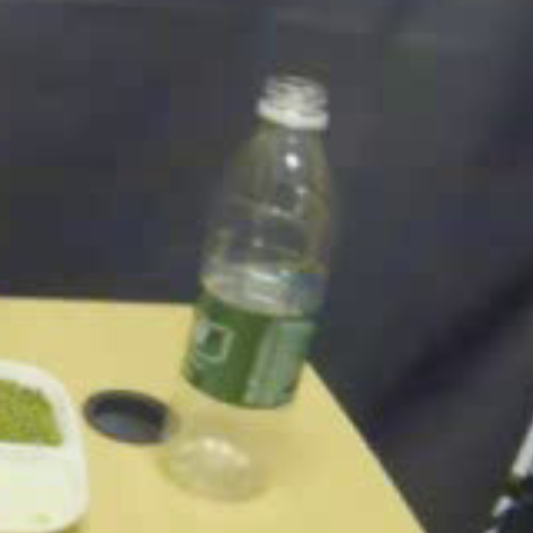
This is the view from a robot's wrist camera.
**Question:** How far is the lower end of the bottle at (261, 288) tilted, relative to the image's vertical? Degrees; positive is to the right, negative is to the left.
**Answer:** -11

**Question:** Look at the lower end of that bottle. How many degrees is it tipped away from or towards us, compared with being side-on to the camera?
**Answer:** 10° away

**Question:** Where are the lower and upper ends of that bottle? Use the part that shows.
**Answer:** (210, 497) and (291, 76)

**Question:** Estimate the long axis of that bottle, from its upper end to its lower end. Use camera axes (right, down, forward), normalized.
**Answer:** x=-0.19, y=0.97, z=0.14

